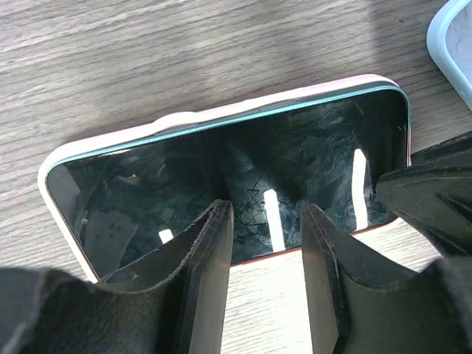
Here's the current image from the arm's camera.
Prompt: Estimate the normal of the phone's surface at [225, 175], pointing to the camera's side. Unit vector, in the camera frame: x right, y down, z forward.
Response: [0.06, 0.46, -0.88]

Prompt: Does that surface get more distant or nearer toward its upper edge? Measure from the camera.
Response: Nearer.

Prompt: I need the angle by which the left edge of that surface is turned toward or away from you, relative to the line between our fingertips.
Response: 8 deg toward me.

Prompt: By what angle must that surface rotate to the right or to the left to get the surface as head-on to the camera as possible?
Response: Turn it 2 deg to the left.

